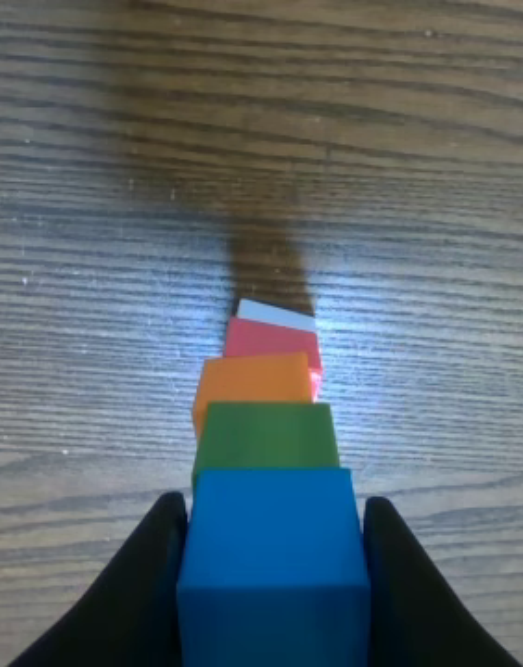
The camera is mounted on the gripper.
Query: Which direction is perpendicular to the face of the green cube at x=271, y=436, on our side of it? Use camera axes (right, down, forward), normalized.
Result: [-0.02, -0.88, -0.48]
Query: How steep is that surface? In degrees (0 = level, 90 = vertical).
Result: 83 degrees
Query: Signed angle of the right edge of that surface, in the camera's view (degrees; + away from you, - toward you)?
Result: -1
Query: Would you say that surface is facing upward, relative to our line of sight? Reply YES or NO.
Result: YES
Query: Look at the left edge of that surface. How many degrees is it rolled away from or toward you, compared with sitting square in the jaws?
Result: 1 degree away
